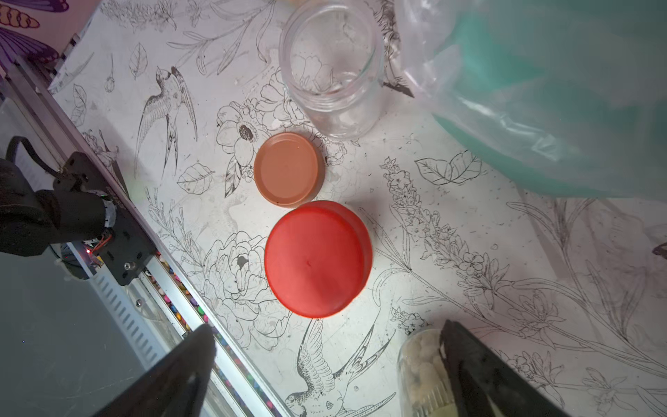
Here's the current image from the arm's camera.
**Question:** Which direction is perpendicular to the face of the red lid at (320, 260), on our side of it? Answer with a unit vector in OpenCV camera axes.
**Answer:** [-0.14, -0.04, -0.99]

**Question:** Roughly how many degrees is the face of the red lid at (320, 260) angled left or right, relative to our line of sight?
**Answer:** 11 degrees left.

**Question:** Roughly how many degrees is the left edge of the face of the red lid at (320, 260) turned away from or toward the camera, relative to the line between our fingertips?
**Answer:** 9 degrees away from the camera.

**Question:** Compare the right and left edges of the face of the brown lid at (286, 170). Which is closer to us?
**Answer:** The right edge.

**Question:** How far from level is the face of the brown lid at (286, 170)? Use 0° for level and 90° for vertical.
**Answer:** 1 degree.

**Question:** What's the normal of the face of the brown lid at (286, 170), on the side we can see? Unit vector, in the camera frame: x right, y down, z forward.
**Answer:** [-0.19, 0.00, -0.98]

